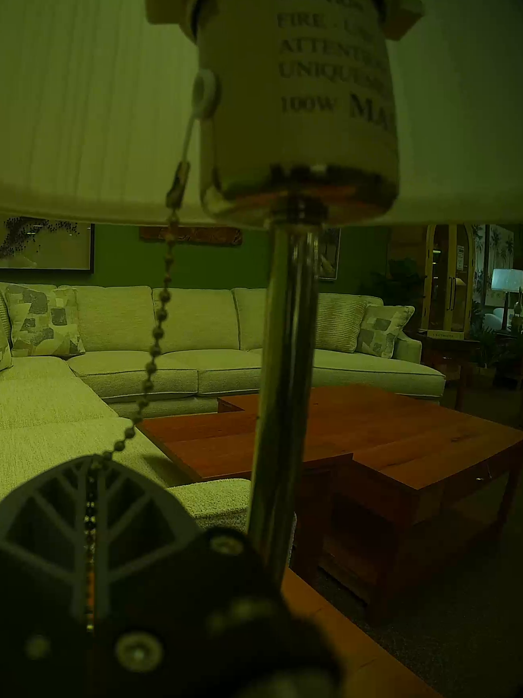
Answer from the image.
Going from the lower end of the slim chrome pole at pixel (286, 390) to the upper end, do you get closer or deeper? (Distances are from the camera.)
Closer
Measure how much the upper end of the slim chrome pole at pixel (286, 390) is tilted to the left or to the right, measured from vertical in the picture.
6° right
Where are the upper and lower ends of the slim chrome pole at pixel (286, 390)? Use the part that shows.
(298, 199) and (260, 583)
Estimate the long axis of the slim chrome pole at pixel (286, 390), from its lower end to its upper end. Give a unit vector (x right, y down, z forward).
x=0.07, y=-0.99, z=-0.09
